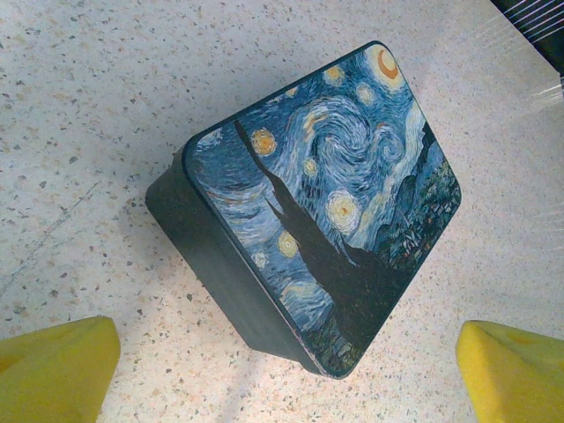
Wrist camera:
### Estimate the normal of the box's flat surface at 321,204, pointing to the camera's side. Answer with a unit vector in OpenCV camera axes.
x=0.56, y=-0.17, z=-0.81

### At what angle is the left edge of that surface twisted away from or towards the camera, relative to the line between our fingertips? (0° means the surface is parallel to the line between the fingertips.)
Towards by 35 degrees.

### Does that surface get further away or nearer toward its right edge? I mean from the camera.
Further away.

